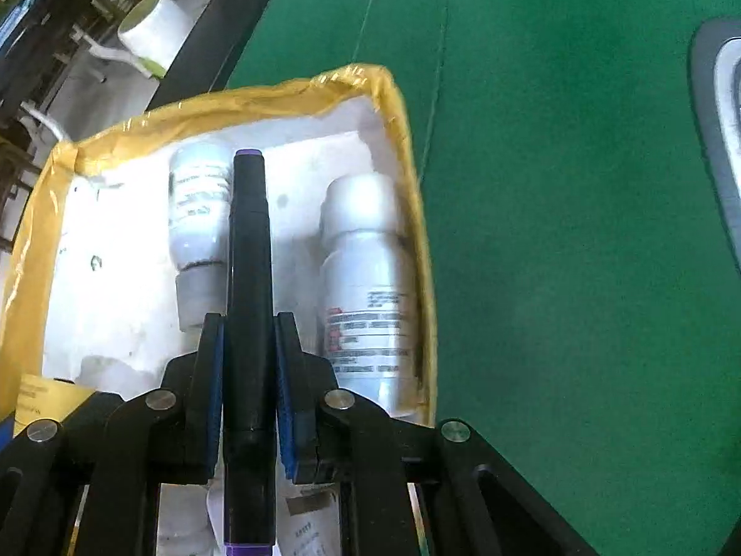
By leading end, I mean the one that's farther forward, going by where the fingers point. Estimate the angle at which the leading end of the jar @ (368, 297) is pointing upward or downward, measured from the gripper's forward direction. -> upward by 48 degrees
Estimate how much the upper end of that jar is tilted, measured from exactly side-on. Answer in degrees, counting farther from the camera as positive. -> 18
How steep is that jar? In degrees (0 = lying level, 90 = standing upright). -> 2 degrees
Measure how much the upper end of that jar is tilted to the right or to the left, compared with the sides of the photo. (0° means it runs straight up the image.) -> to the left by 6 degrees
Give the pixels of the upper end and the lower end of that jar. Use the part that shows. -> (351, 175) and (377, 419)
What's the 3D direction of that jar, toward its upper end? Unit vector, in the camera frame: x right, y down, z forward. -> [-0.12, -0.94, 0.33]
